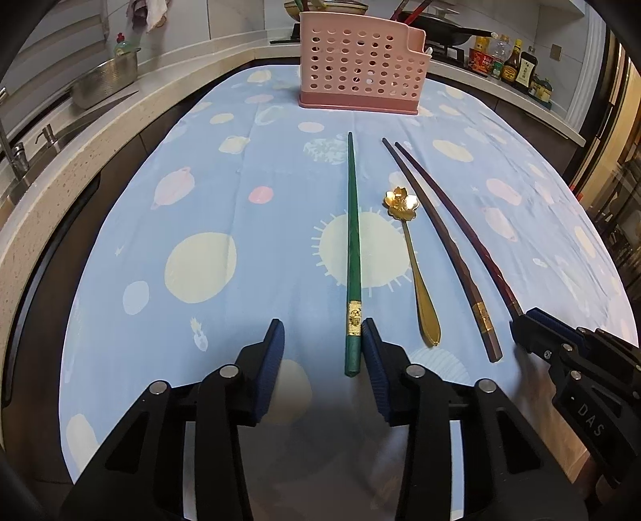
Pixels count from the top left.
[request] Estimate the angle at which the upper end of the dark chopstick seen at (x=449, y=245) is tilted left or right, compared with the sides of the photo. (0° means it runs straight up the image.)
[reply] left by 27°
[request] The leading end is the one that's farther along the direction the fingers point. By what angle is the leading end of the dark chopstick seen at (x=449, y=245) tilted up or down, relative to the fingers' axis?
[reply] up by 40°
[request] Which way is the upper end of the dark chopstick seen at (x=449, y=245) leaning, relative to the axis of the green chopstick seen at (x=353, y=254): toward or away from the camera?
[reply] toward
